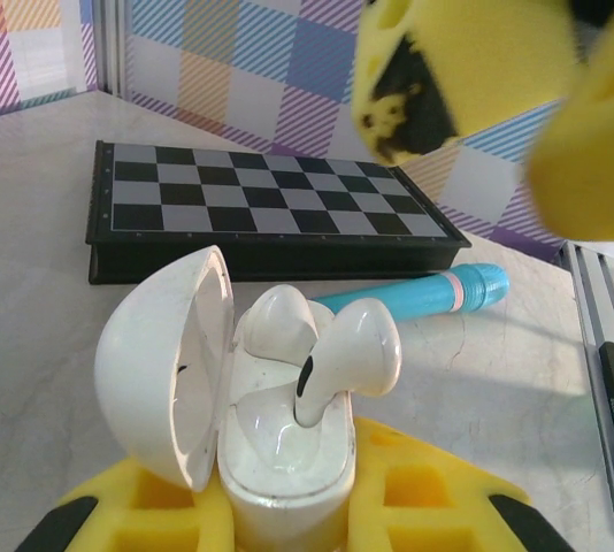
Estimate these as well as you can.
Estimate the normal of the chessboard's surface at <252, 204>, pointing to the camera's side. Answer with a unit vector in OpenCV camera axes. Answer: [0.23, -0.77, -0.60]
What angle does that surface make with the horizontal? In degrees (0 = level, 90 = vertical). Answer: 0°
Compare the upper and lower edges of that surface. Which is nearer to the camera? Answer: The lower edge
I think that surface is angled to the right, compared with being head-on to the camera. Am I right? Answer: Yes
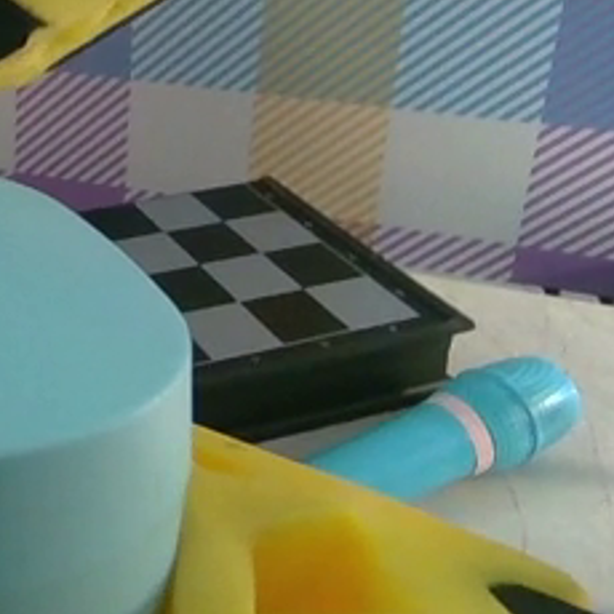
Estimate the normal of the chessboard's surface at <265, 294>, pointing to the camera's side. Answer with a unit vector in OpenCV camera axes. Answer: [0.13, -0.84, -0.53]
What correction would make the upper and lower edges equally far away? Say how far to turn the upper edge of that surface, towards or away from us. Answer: Turn it towards us by 58°
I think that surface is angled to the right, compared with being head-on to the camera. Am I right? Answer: Yes
